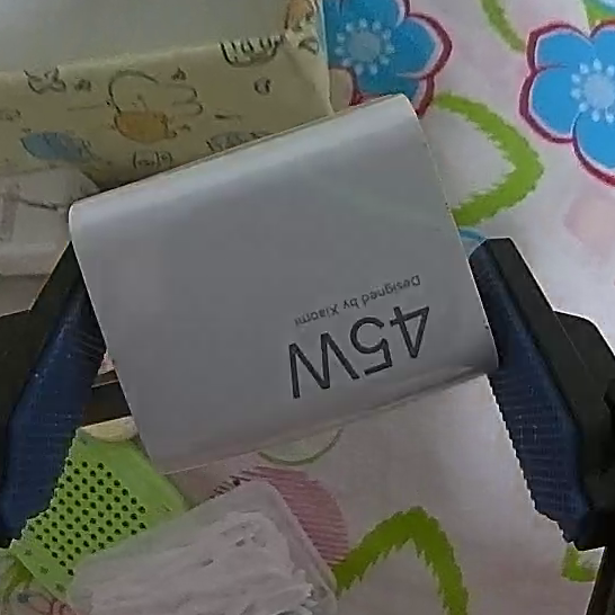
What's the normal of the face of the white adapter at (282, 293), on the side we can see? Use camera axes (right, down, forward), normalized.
x=-0.01, y=0.13, z=-0.99
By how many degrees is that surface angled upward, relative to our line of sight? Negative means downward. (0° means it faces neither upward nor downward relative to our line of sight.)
-6
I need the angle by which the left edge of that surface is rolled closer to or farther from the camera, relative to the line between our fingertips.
2 degrees farther
